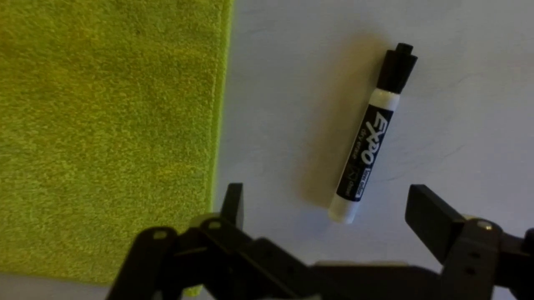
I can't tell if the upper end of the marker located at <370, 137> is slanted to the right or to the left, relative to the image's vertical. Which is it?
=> To the right.
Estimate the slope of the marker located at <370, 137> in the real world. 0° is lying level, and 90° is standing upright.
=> 2°.
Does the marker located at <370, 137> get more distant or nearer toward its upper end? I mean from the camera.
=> Nearer.
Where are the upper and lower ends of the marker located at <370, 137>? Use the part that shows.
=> <405, 43> and <338, 222>
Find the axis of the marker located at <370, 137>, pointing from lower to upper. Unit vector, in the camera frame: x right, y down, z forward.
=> x=0.24, y=-0.92, z=-0.30
